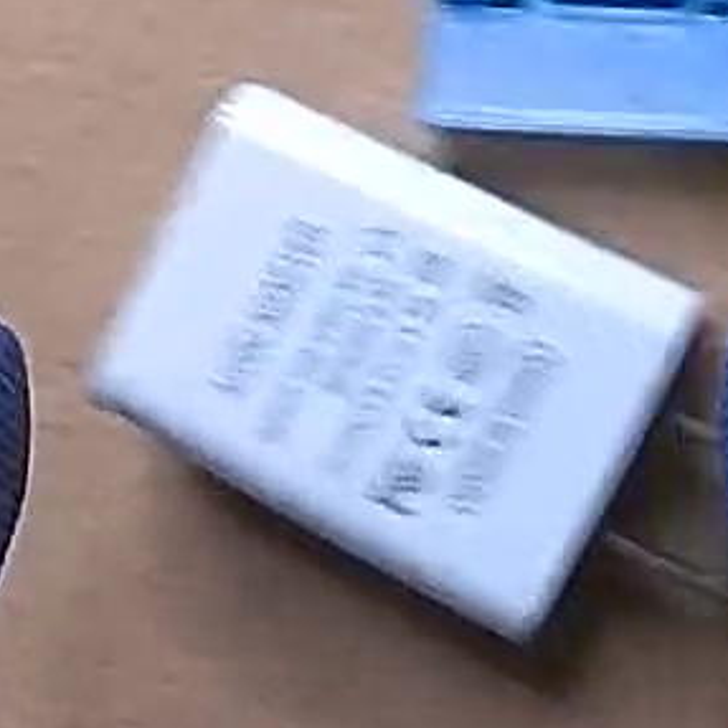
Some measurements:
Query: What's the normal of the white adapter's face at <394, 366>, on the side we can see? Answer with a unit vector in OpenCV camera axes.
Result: [-0.26, 0.05, -0.97]
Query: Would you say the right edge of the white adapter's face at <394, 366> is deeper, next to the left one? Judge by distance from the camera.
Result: no
